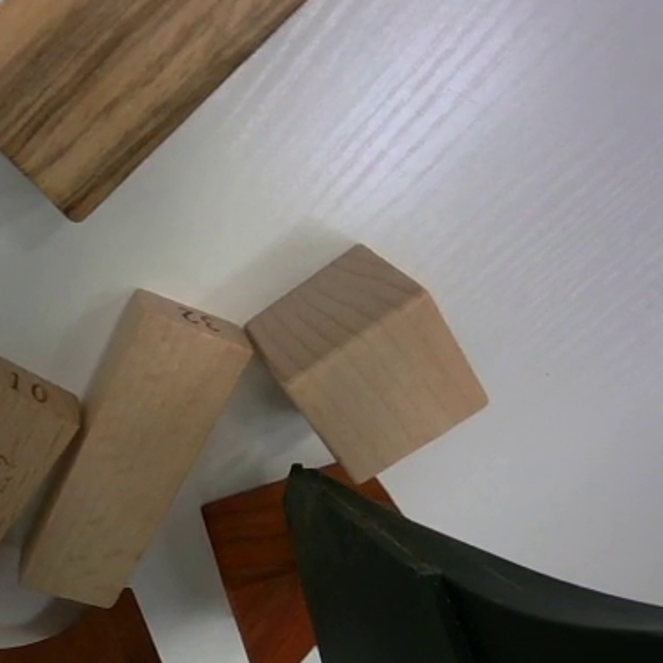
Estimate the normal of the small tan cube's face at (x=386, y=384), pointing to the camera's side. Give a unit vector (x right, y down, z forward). (0.34, 0.33, -0.88)
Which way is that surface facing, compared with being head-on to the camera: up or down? Down
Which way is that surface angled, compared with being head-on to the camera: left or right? Right
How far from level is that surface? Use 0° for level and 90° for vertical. 3°
